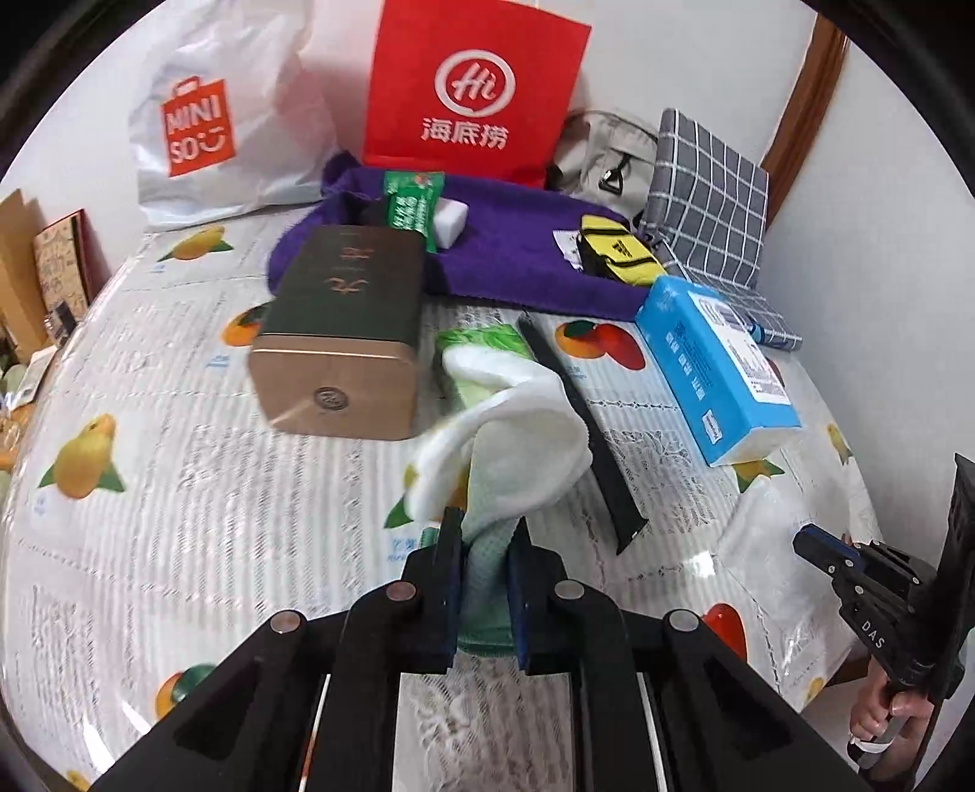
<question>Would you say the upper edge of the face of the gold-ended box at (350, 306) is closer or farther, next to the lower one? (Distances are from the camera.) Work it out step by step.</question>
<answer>Normal (right, down, forward): x=0.22, y=-0.61, z=-0.76
Result: farther</answer>
